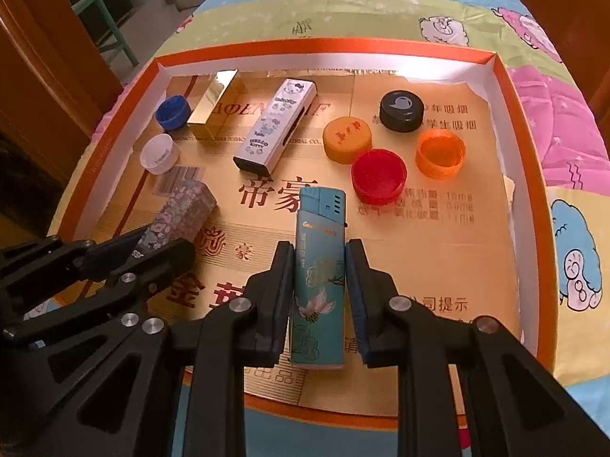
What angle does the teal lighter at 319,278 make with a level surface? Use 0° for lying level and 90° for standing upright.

2 degrees.

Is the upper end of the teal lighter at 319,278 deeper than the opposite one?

Yes.

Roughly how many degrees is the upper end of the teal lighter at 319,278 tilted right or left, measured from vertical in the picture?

Right by 2 degrees.

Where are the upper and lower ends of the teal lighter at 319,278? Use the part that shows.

323,187 and 315,368

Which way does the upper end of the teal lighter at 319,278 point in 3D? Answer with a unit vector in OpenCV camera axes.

(0.06, -0.94, 0.33)

